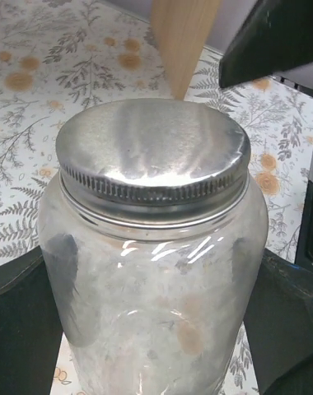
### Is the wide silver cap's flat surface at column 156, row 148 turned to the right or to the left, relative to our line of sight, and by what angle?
3° right.

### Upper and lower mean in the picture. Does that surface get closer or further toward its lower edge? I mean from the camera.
Closer.

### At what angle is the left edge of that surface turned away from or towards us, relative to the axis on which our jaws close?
2° towards.

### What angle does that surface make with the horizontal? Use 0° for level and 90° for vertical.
27°.

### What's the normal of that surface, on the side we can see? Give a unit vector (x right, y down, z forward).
[0.03, -0.78, -0.62]

